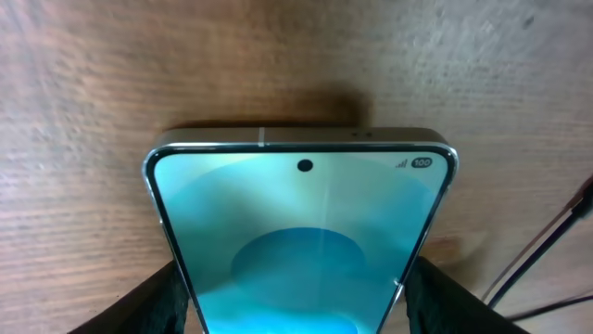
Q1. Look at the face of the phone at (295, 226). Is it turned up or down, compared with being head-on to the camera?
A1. Down.

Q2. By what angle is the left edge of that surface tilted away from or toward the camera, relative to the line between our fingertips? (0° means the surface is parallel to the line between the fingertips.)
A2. 3 degrees toward.

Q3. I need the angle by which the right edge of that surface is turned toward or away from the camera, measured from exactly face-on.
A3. 4 degrees away.

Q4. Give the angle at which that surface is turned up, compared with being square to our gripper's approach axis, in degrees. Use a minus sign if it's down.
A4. -11

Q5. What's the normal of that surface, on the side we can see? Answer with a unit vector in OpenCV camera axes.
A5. x=0.05, y=0.60, z=-0.80

